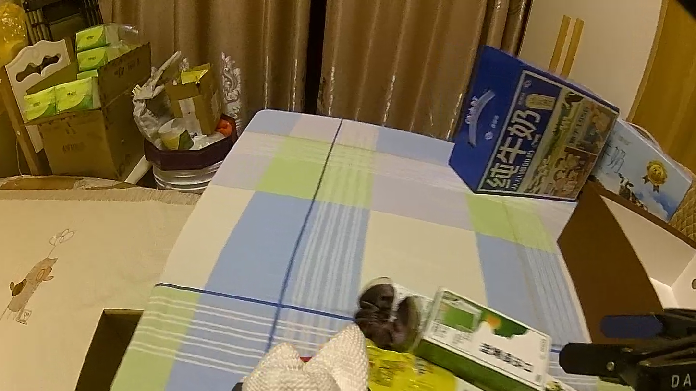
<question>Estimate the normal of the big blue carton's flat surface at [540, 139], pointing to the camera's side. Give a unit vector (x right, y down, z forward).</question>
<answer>x=0.28, y=0.59, z=-0.76</answer>
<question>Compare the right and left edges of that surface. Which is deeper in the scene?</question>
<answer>Right.</answer>
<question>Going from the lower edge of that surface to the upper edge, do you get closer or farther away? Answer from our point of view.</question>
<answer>Closer.</answer>
